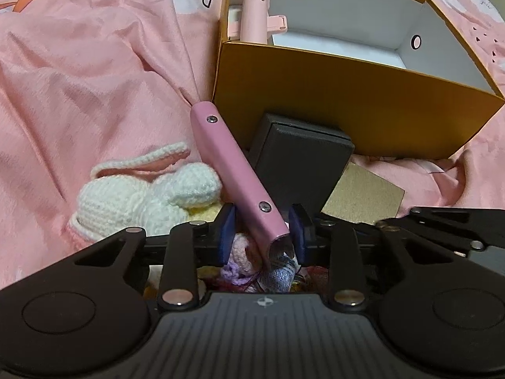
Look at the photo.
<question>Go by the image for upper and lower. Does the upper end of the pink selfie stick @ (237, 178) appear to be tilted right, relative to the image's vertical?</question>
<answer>No</answer>
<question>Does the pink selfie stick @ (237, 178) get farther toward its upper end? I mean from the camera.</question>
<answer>Yes</answer>
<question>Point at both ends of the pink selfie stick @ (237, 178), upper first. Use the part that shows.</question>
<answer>(195, 104) and (282, 251)</answer>
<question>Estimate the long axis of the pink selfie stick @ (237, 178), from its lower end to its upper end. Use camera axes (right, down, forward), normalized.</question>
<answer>x=-0.47, y=-0.77, z=0.43</answer>
